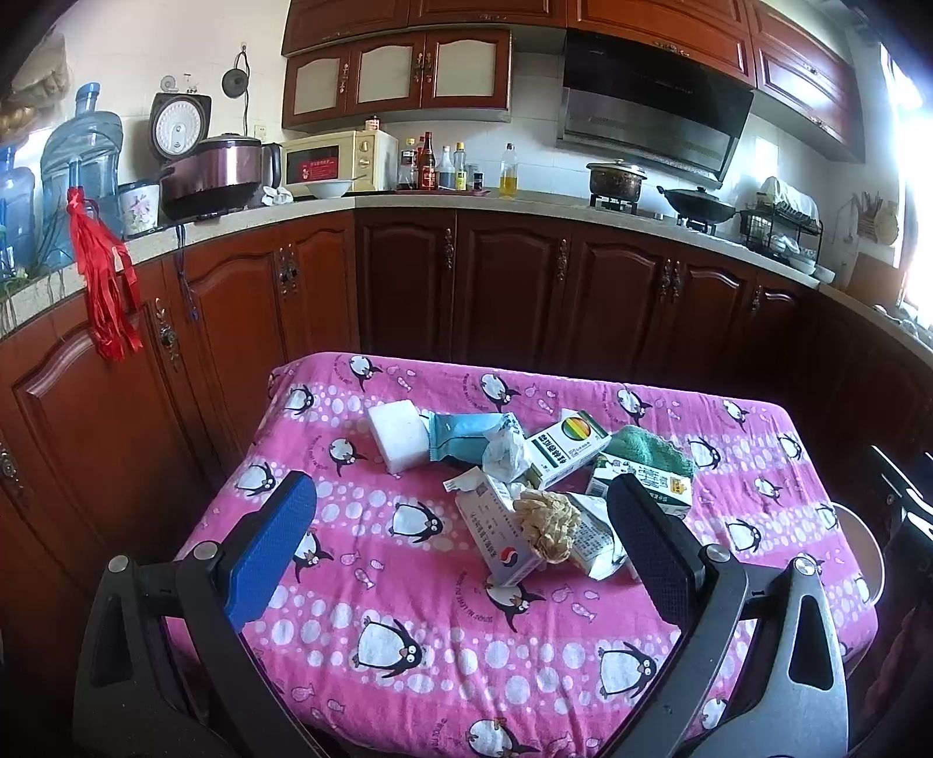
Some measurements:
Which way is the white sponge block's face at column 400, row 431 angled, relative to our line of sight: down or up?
Up.
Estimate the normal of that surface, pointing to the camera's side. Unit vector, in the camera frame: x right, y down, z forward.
x=0.12, y=-0.77, z=-0.62
